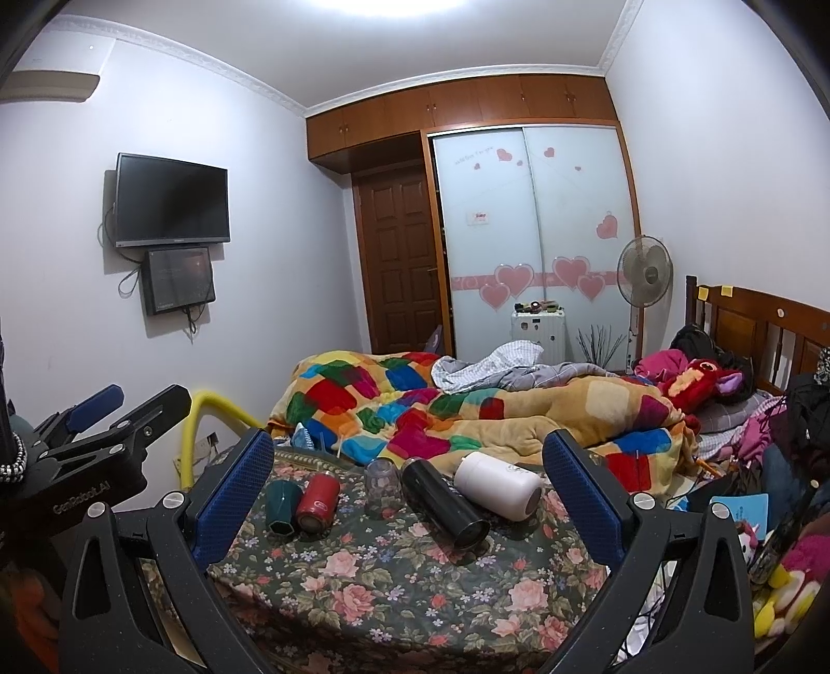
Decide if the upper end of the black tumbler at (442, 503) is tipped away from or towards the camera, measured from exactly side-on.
away

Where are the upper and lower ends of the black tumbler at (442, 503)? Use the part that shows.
(405, 461) and (479, 543)

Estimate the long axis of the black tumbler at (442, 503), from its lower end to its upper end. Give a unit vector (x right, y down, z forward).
(-0.43, -0.16, 0.89)

